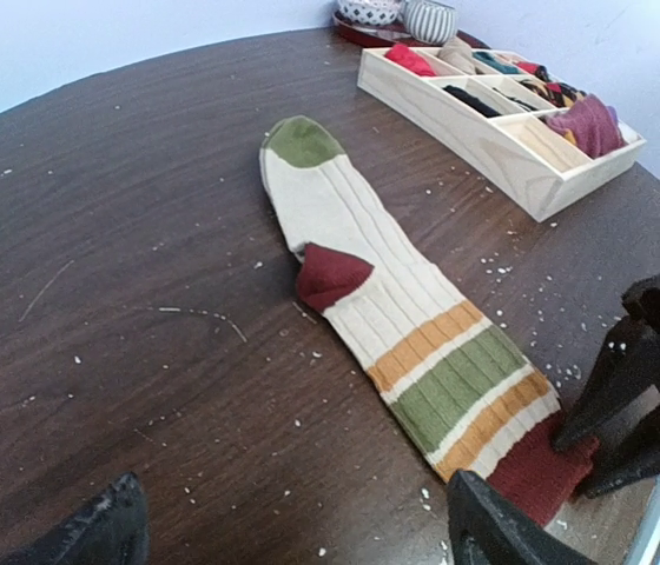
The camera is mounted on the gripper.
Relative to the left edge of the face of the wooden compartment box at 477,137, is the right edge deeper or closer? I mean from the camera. Closer
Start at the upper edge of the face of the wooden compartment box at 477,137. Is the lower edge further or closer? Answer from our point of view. Further
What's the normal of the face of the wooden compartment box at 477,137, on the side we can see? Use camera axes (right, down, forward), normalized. x=-0.82, y=0.37, z=-0.44
